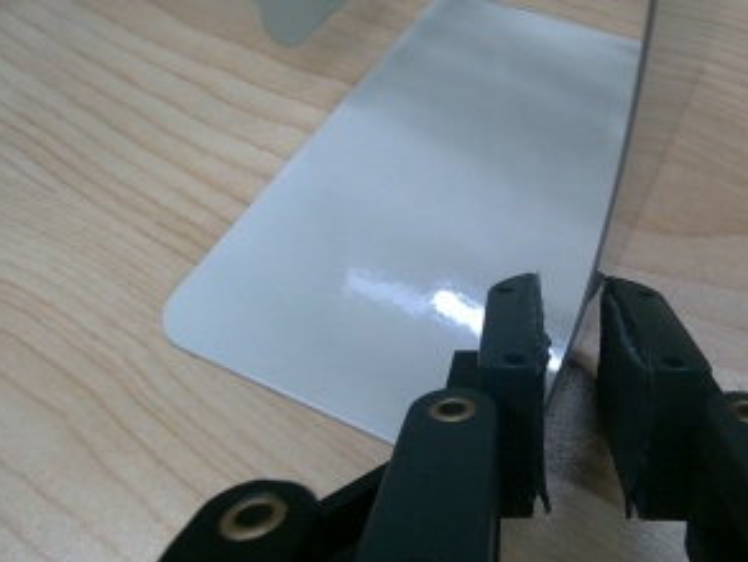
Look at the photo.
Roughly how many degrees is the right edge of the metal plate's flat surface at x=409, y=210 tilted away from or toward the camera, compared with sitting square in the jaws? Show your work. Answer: Normal (right, down, forward): x=-0.21, y=-0.54, z=-0.81
Line between the fingertips: x=0.97, y=0.00, z=-0.26
Result: 0°
